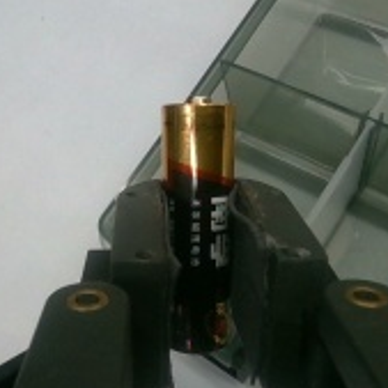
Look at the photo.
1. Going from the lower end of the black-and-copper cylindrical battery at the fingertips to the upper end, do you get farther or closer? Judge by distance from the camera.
Closer
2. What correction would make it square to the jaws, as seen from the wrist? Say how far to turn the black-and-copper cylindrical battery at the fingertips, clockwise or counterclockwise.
Turn it 3° clockwise
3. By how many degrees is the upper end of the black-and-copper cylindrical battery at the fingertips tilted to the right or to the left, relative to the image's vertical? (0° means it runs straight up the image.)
2° to the left
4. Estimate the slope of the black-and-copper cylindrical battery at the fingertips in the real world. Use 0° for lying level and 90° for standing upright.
34°
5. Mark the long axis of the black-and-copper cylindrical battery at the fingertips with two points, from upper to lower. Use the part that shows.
(197, 97) and (206, 352)
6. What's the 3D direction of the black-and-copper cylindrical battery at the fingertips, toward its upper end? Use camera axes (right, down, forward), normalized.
(-0.04, -0.99, -0.15)
